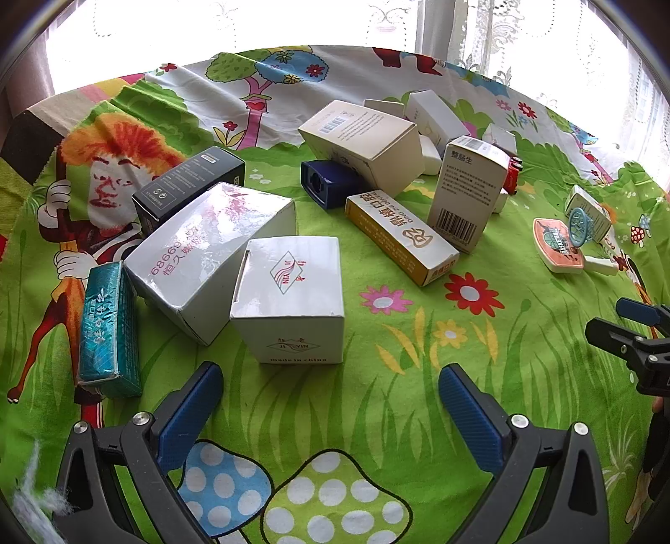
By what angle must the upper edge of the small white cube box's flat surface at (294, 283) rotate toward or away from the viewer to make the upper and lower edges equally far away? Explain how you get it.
Normal (right, down, forward): [0.00, -0.66, -0.75]
Result: turn it 39° toward the viewer
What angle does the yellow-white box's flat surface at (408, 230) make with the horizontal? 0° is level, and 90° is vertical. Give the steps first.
Normal (right, down, forward): [0.02, -0.64, -0.77]
Up: [0.02, -0.66, -0.75]
Result: 2°
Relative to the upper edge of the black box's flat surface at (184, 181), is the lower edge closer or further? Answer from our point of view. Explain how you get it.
Normal (right, down, forward): [0.31, -0.53, -0.79]
Result: closer
